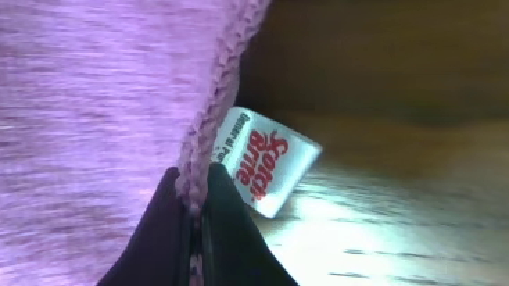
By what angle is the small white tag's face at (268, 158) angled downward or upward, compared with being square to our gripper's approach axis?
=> 17 degrees upward
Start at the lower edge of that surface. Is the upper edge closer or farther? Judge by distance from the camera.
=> closer
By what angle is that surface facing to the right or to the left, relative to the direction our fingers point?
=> 26 degrees to the left
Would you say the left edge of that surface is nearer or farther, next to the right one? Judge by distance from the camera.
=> farther
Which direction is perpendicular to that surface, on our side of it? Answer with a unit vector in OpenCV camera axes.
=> [-0.31, 0.33, -0.89]
